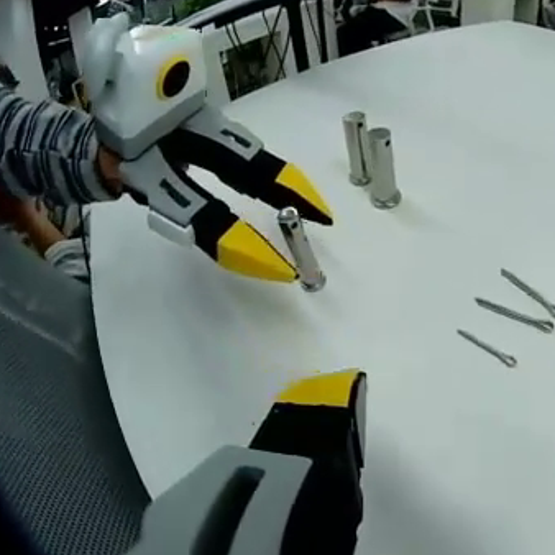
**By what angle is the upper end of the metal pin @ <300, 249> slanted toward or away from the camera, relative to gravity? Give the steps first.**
Ends: upper <285, 208>; lower <317, 290>
Axis, lower to upper (right, down, forward): [-0.32, -0.62, -0.72]
Up: [-0.33, -0.63, -0.70]
Result: toward the camera by 1°

